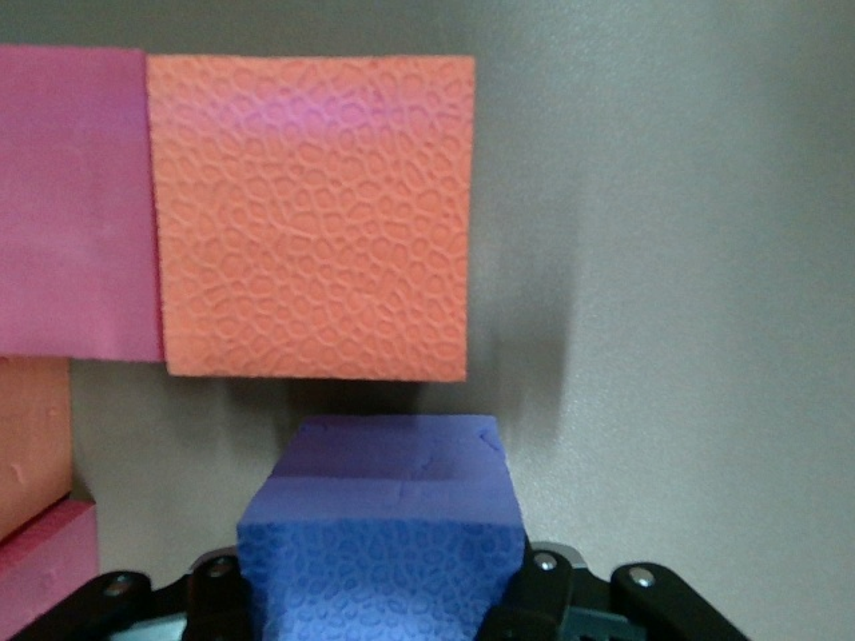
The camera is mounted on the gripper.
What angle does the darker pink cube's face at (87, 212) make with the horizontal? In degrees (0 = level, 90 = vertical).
1 degree.
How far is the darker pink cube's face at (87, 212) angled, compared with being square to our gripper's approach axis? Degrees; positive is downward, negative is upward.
3
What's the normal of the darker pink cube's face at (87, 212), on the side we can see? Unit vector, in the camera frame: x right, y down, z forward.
[-0.03, 0.16, -0.99]
